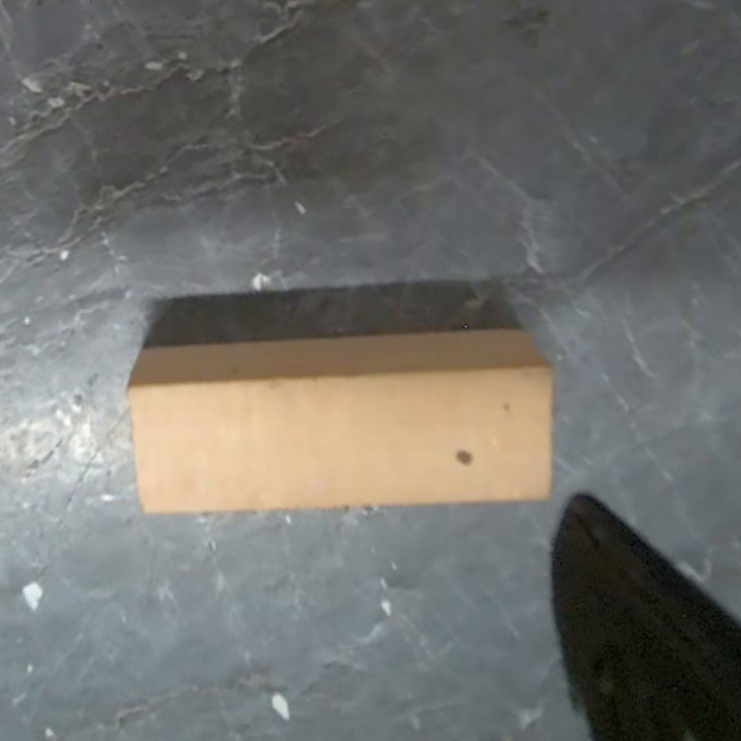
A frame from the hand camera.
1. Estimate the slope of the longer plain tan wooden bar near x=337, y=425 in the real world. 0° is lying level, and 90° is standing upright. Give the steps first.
Ends: right x=559, y=406; left x=128, y=443
Axis, left to right (right, down, forward): [0.99, -0.11, 0.12]
Up: [0.13, 0.48, -0.87]
Result: 1°.
